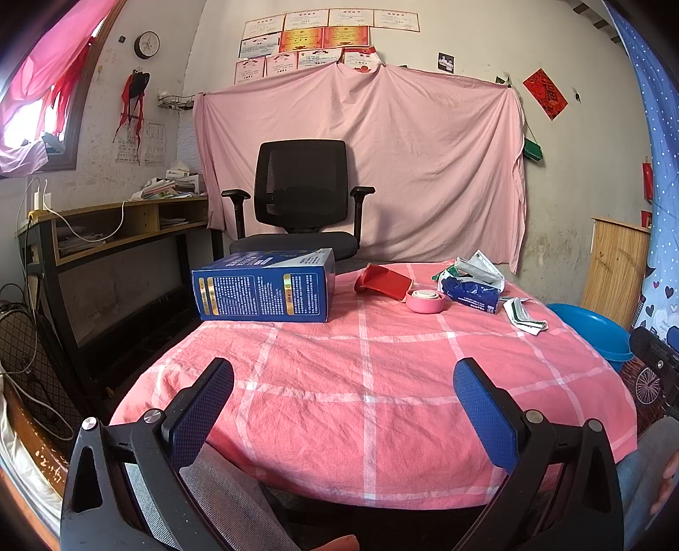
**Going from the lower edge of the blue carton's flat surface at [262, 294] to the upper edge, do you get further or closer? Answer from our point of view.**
Closer.

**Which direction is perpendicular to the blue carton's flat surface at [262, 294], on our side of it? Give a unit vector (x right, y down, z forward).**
[-0.03, 0.27, -0.96]

